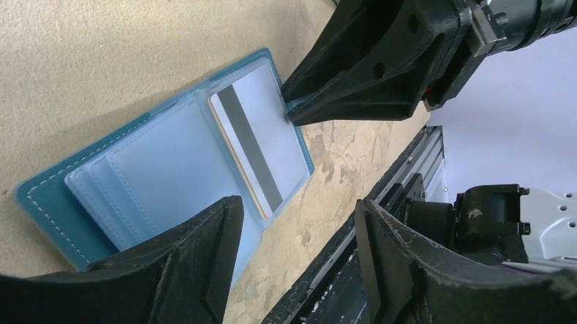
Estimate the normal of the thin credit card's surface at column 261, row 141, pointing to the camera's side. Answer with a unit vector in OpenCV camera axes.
(0.81, 0.00, -0.59)
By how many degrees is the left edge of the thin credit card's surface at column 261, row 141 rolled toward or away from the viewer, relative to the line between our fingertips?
58 degrees toward
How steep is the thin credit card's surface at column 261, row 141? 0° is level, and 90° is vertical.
2 degrees
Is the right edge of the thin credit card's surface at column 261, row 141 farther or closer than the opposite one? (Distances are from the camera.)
farther
